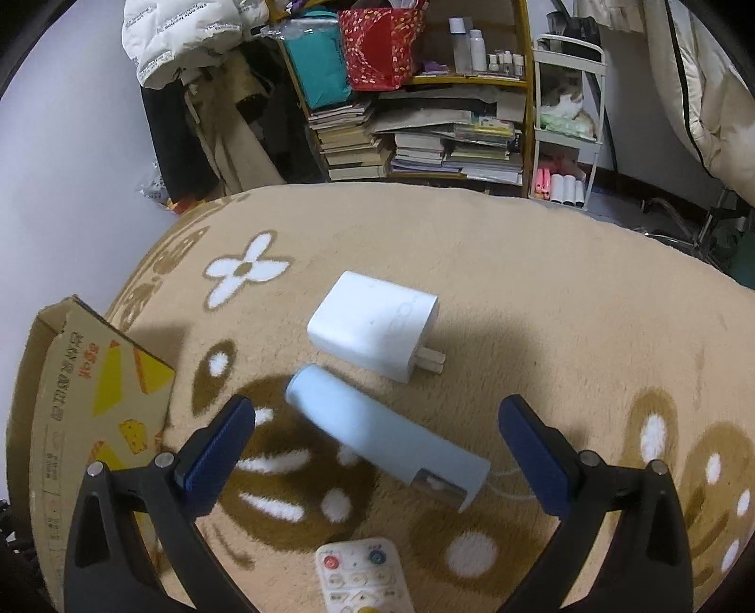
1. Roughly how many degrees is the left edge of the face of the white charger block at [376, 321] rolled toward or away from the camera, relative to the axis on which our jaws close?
7 degrees away
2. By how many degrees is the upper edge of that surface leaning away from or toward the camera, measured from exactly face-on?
32 degrees away
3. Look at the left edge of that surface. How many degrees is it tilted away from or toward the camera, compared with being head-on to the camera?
8 degrees away
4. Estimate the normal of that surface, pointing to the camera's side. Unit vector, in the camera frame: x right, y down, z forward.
(-0.12, -0.58, -0.81)
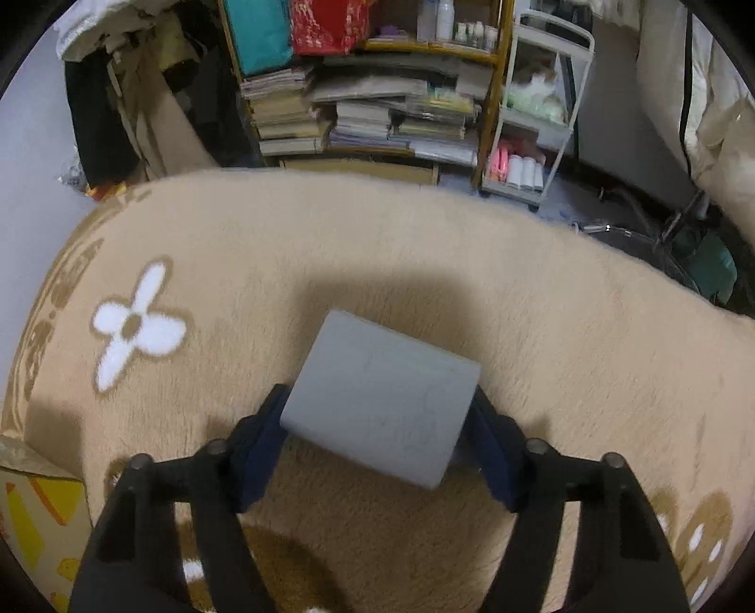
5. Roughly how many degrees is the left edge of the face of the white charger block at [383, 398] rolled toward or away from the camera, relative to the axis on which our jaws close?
1 degree toward
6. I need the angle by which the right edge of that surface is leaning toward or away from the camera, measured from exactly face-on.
3 degrees away
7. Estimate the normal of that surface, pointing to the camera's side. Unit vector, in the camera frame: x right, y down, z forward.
(0.03, -0.38, -0.93)
